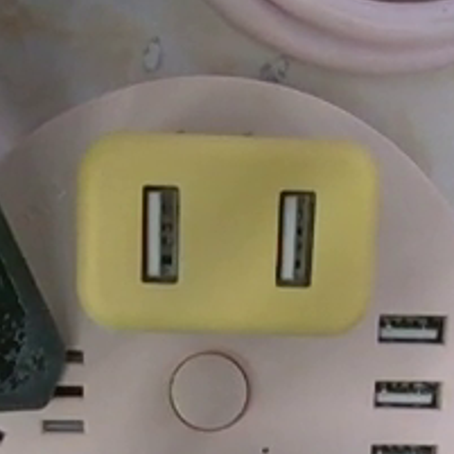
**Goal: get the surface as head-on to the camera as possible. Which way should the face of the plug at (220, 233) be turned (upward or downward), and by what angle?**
turn it 1° downward

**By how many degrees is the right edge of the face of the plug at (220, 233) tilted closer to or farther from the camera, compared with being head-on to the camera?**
3° farther from the camera

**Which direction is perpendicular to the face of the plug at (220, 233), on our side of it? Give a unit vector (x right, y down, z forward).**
(0.06, -0.02, -1.00)

